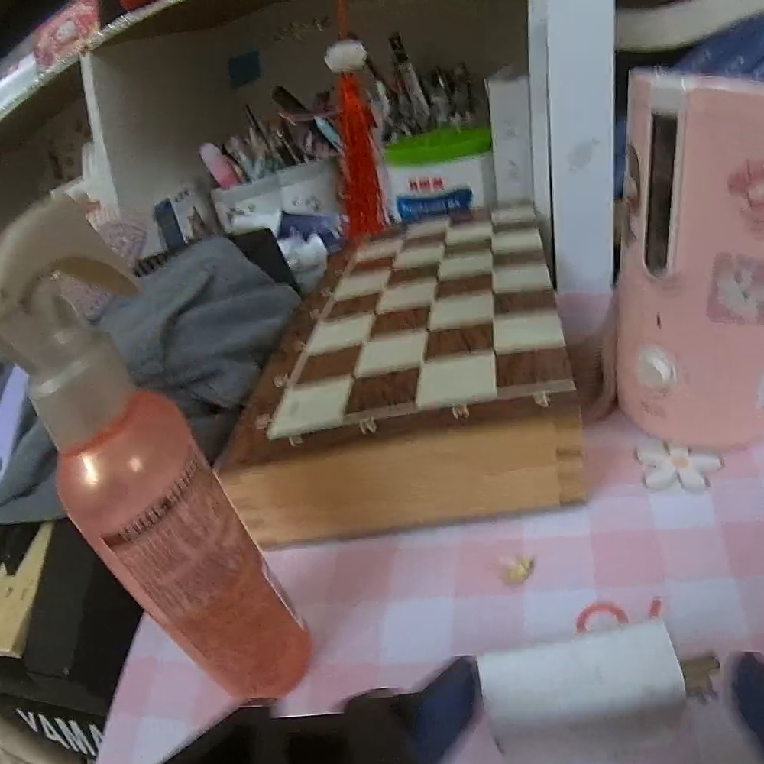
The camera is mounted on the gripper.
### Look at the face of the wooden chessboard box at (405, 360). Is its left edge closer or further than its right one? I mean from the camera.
further

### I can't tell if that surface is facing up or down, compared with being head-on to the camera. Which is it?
up

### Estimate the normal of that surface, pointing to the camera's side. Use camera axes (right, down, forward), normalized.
(-0.26, -0.82, -0.51)

